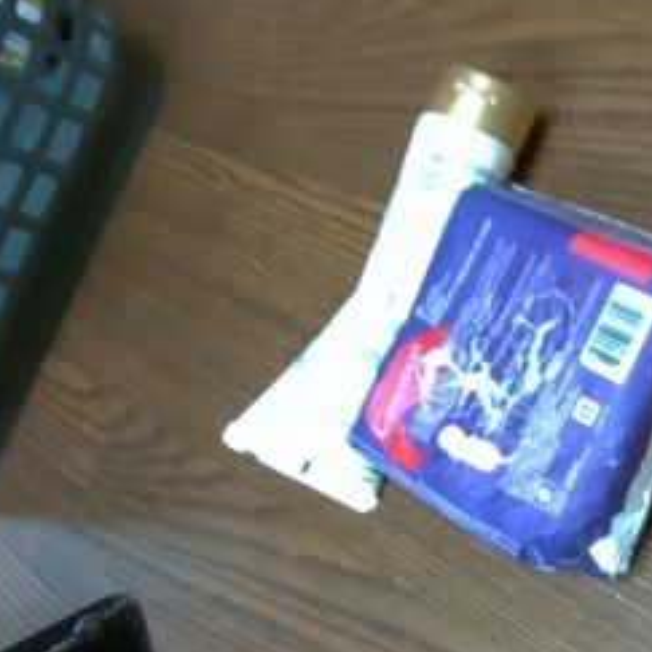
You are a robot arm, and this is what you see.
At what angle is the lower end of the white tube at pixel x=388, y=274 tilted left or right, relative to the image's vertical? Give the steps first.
Ends: lower x=281, y=475; upper x=495, y=79
Result: left by 28°
